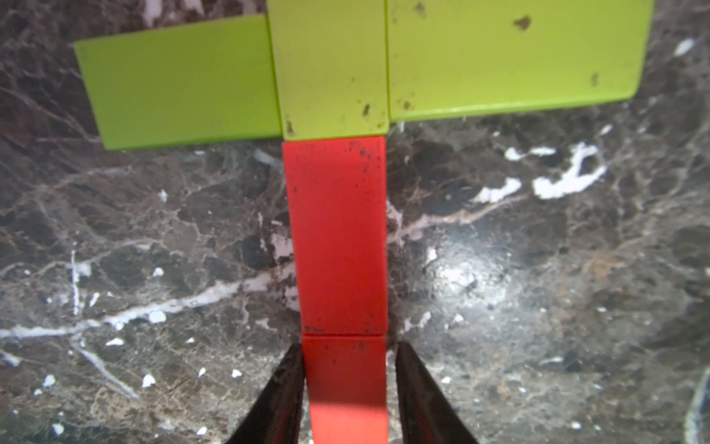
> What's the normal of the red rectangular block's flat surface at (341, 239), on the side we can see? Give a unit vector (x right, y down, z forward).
[-0.05, 0.27, -0.96]
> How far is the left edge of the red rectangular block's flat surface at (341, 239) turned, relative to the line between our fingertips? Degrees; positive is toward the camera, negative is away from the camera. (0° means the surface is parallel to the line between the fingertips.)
-4
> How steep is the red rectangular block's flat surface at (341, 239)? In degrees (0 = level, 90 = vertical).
1°.
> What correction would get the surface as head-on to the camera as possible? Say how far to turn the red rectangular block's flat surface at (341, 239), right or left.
Turn it right by 6°.
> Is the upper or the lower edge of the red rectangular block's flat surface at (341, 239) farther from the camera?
Lower.
